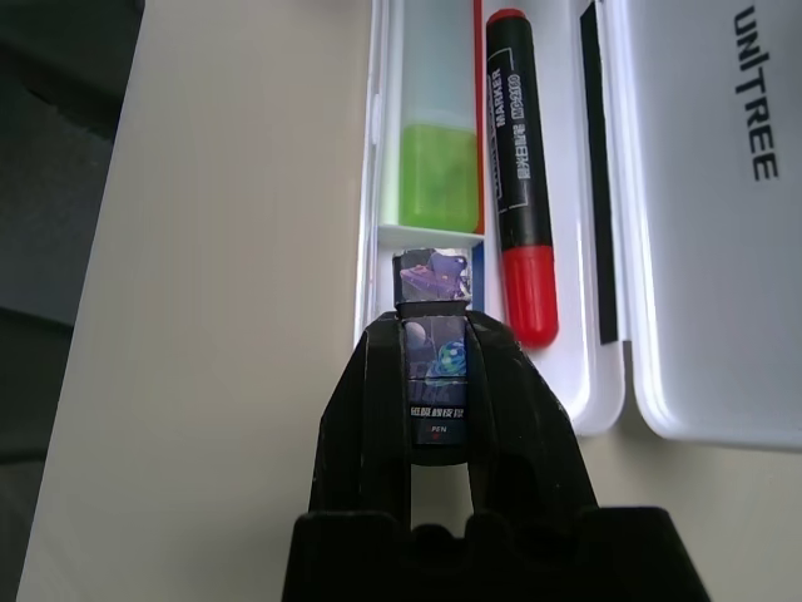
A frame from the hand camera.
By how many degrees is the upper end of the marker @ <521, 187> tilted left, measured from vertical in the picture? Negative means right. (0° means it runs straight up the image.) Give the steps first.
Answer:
Ends: upper <504, 9>; lower <535, 347>
Result: 5
